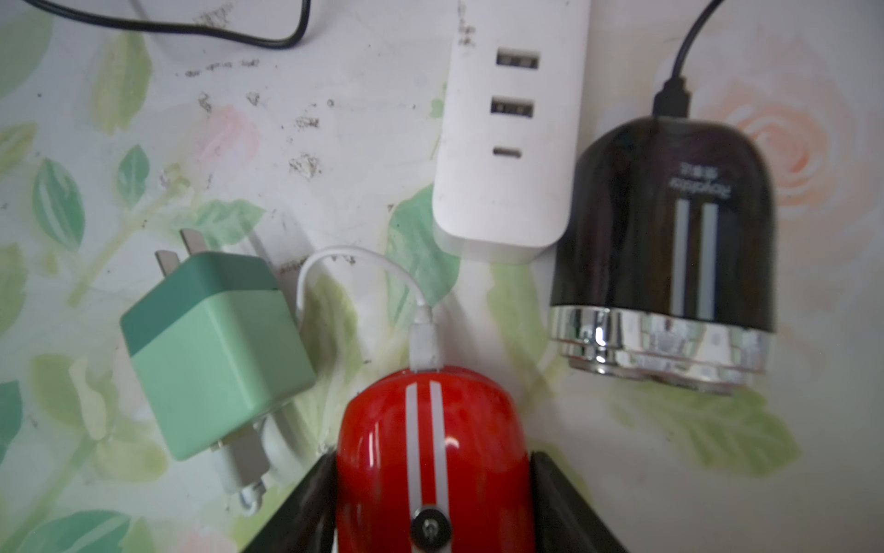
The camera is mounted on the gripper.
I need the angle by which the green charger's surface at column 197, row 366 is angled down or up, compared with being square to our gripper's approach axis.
28° up

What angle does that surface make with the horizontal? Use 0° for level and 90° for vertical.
9°

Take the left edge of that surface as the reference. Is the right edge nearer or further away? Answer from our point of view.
nearer

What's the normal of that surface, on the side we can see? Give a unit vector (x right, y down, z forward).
x=-0.17, y=-0.07, z=-0.98

